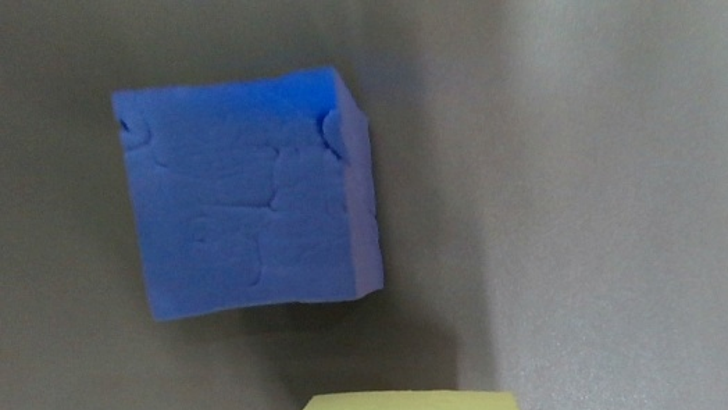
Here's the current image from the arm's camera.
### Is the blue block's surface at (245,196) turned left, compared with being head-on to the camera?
Yep.

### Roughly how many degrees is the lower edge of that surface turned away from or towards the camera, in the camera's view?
8° towards.

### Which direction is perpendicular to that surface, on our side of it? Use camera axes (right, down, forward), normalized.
[-0.17, -0.13, -0.98]

